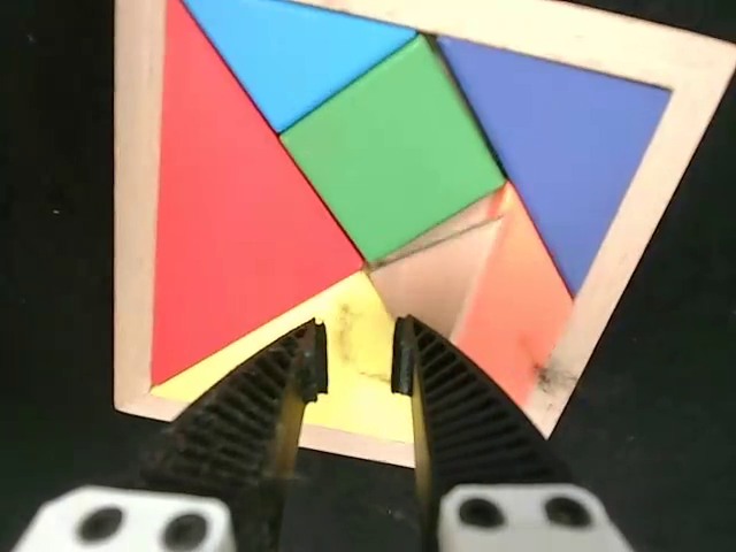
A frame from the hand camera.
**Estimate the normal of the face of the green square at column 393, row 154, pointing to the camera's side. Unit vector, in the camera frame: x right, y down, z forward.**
[0.00, 0.41, -0.91]

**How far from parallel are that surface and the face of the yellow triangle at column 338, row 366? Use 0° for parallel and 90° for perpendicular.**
3°

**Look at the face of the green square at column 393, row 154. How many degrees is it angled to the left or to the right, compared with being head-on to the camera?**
right by 2°

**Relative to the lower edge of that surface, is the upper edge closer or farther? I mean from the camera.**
closer

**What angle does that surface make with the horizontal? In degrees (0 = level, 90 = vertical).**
1°

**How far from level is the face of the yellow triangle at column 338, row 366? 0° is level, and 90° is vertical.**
1°

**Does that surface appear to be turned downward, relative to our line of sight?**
yes

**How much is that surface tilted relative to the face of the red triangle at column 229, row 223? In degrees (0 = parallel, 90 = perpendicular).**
2°

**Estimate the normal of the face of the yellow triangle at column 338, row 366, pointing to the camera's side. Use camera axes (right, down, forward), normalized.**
[0.03, 0.43, -0.90]

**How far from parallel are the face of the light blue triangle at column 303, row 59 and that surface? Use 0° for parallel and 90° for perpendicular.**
3°

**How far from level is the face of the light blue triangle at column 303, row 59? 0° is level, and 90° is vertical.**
1°

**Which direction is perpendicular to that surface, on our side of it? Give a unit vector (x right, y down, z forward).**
[0.01, 0.40, -0.92]

